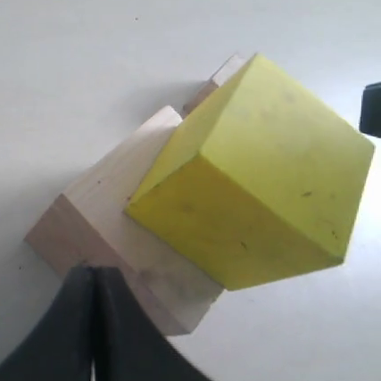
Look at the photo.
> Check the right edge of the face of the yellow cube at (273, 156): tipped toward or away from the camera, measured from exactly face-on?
Away
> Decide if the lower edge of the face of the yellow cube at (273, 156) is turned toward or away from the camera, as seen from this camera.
Toward
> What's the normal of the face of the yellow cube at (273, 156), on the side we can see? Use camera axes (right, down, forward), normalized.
x=0.51, y=-0.37, z=-0.78
